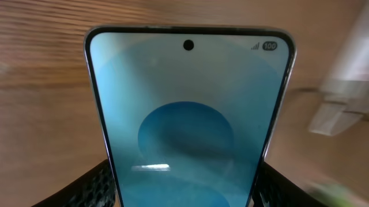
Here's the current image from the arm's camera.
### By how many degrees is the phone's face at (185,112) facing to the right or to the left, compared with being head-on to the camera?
To the left by 1 deg

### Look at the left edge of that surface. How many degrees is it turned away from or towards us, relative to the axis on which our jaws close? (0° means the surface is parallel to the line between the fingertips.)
Away from us by 1 deg

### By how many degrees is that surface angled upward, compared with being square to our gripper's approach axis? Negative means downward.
1

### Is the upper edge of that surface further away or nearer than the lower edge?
Nearer

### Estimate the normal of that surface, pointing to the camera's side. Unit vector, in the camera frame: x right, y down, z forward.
(-0.02, 0.43, -0.90)

